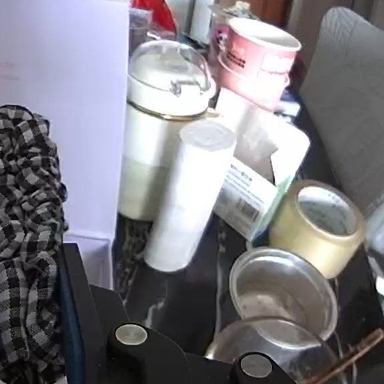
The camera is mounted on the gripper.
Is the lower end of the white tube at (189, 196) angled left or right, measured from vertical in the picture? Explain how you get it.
Ends: lower (161, 271); upper (213, 120)
Result: Left.
